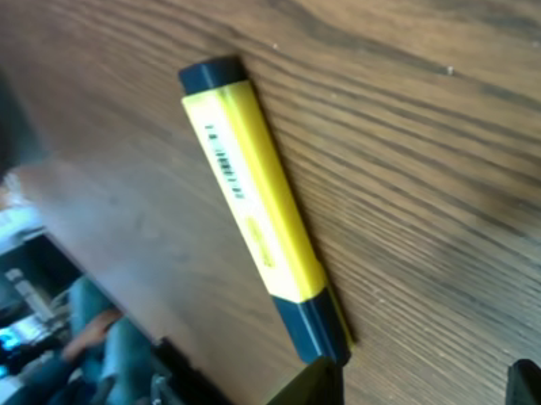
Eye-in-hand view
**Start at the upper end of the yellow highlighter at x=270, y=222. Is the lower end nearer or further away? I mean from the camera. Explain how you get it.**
Ends: lower x=332, y=369; upper x=204, y=61
Axis, upper to lower (right, down, forward): x=0.35, y=0.91, z=0.24
Result: further away

